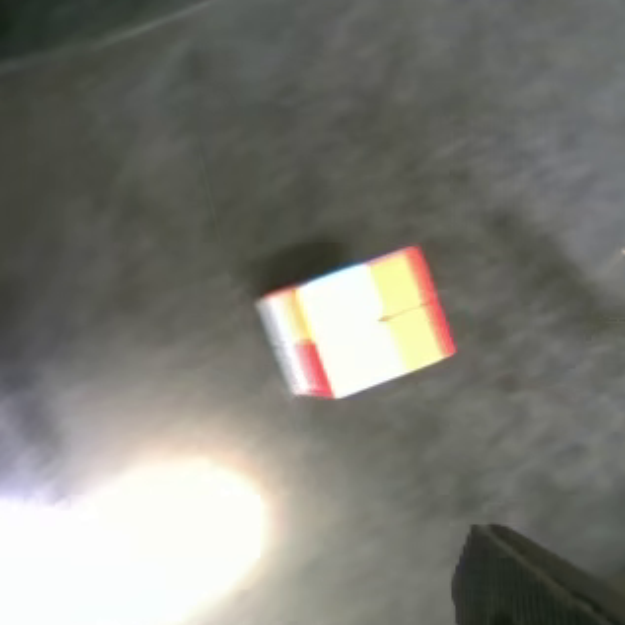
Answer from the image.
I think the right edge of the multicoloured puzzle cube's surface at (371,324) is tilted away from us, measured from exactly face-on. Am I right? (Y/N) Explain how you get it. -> Normal (right, down, forward): (0.36, -0.09, -0.93)
Result: Y
